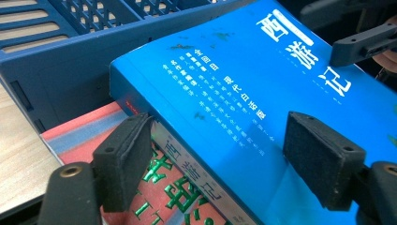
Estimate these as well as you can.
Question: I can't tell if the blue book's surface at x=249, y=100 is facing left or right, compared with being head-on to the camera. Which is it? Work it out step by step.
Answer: Normal (right, down, forward): (0.32, -0.49, -0.81)
Result: Right.

